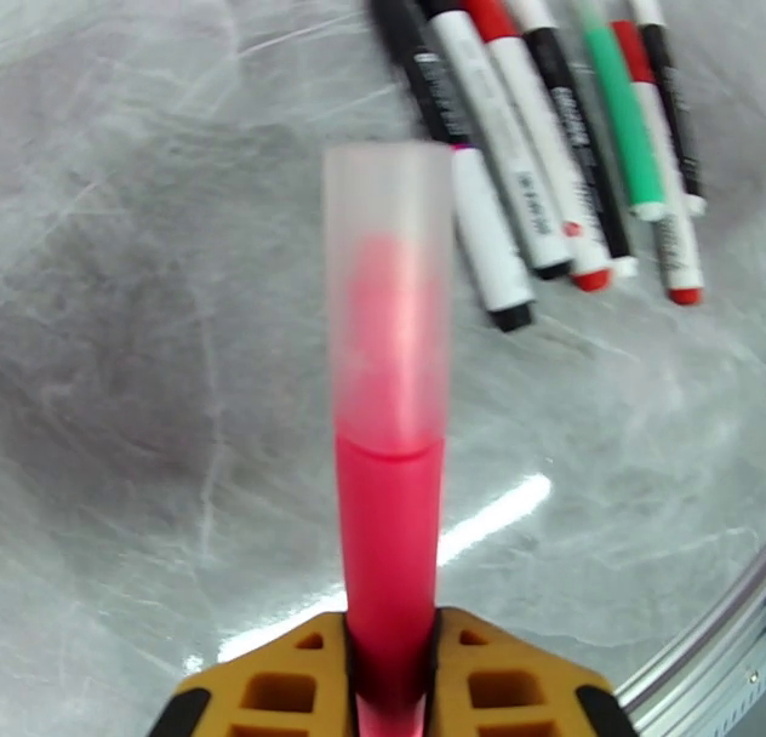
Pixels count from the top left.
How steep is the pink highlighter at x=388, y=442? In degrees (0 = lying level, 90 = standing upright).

18°.

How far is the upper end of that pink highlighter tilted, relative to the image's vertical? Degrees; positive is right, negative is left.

0

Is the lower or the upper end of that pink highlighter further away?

Lower.

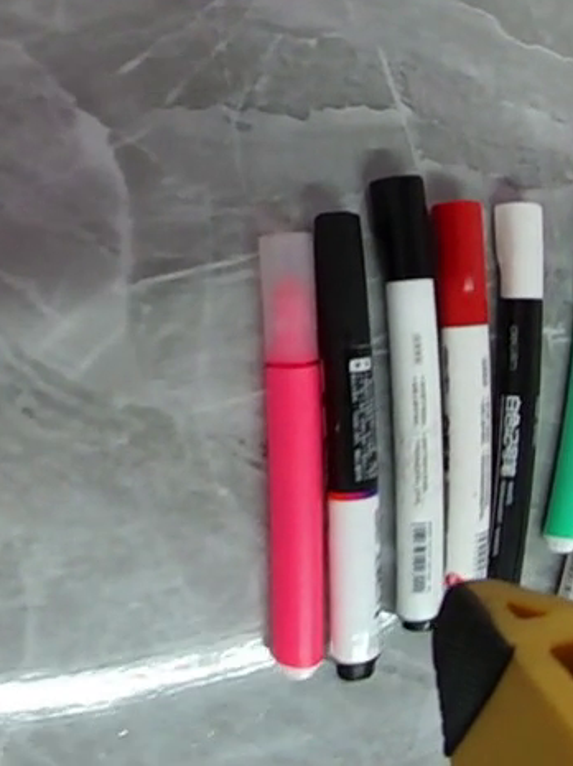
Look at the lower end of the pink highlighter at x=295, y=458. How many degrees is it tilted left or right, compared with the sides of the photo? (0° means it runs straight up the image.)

1° right.

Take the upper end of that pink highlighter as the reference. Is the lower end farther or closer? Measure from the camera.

Farther.

